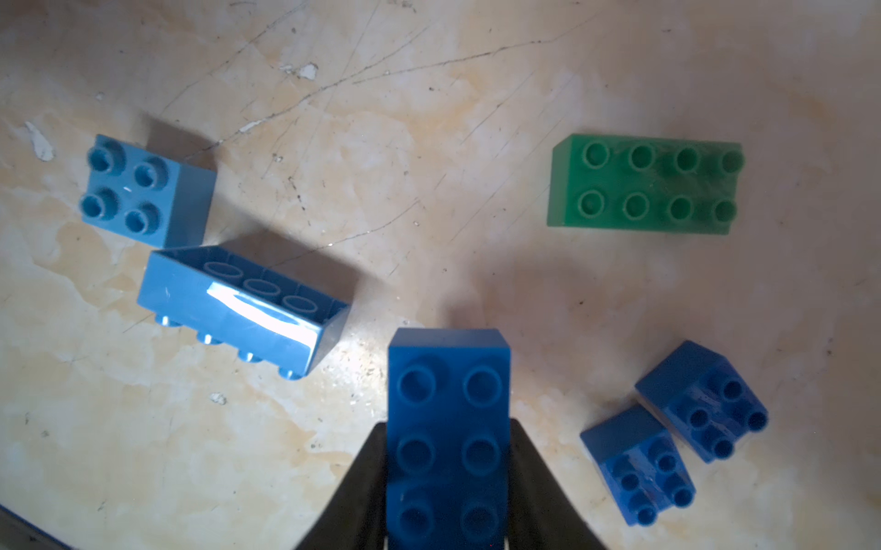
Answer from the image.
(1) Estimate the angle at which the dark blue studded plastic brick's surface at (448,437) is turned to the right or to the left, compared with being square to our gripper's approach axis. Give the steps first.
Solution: Normal (right, down, forward): x=0.00, y=0.01, z=-1.00
Fingers: x=0.01, y=-0.46, z=0.89
Result: right by 1 degree
